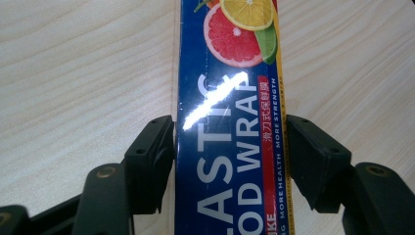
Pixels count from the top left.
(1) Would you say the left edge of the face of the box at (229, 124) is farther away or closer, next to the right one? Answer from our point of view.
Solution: Closer.
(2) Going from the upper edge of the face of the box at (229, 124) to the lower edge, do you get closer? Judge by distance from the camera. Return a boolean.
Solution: True
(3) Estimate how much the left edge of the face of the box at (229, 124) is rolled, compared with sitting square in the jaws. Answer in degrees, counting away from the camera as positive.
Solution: -6
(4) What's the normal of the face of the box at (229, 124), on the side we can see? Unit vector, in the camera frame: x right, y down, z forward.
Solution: (0.10, -0.25, -0.96)
